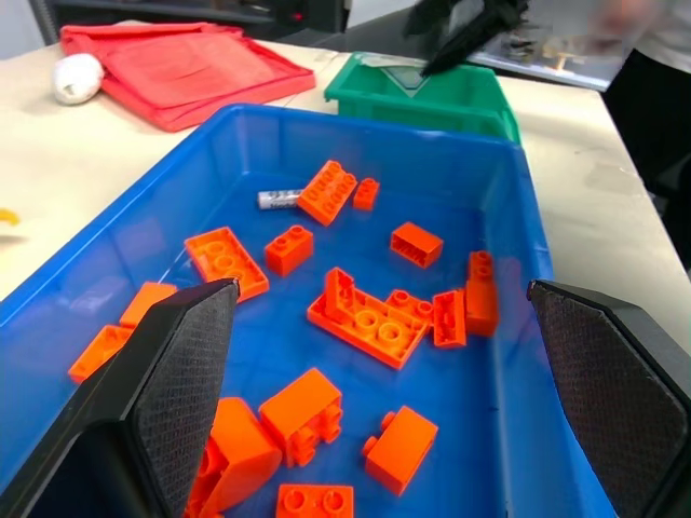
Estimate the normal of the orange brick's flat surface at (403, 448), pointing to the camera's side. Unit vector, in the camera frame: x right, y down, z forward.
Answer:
x=0.01, y=-0.74, z=-0.67
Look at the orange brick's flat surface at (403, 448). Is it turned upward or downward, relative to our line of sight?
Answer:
Up.
